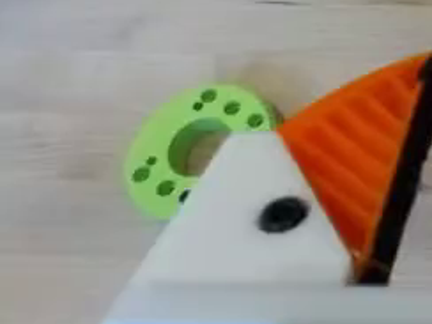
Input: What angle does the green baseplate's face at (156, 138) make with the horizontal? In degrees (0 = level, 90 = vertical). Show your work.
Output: Normal (right, down, forward): (-0.44, -0.35, -0.83)
Up: (-0.45, -0.36, -0.82)
Result: 1°.
